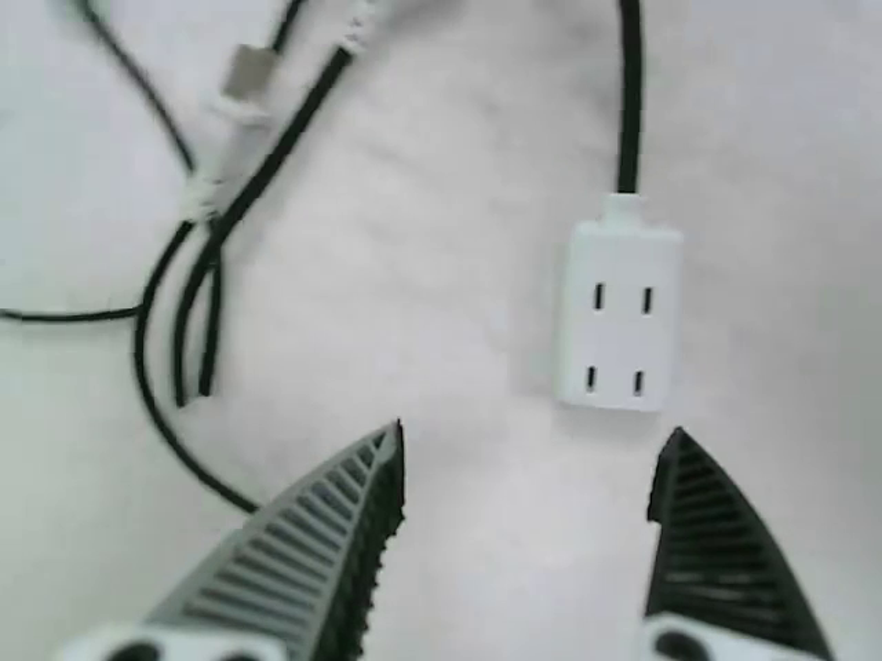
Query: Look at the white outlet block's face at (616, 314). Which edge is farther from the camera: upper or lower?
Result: The lower edge.
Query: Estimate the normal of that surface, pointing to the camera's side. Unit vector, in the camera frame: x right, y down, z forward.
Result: x=-0.20, y=0.17, z=-0.97
